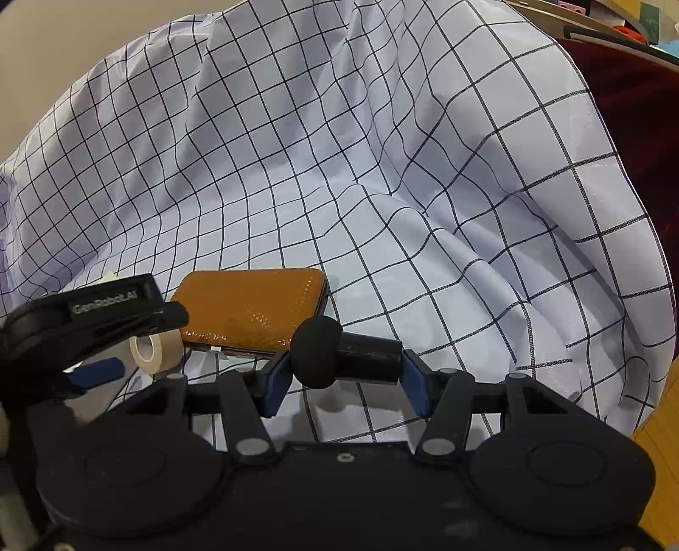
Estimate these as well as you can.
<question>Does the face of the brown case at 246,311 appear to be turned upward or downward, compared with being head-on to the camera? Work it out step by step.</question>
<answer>Normal (right, down, forward): (-0.21, -0.66, -0.72)
Result: Upward</answer>
